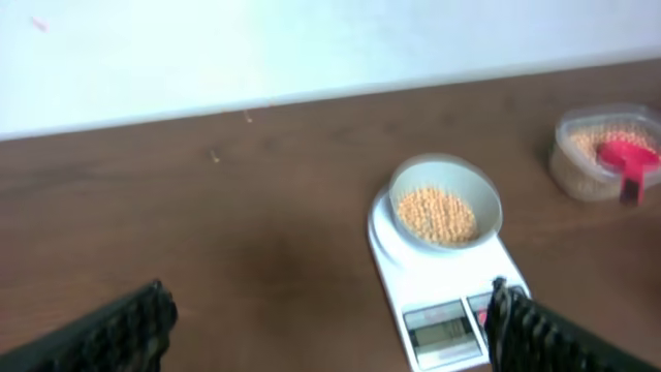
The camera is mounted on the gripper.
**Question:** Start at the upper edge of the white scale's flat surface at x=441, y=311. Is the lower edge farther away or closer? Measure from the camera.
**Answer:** closer

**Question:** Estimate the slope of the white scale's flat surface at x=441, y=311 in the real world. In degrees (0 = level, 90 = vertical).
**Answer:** 7°

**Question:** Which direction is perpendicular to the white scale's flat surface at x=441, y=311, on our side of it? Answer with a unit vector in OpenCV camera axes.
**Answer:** x=0.05, y=-0.54, z=-0.84

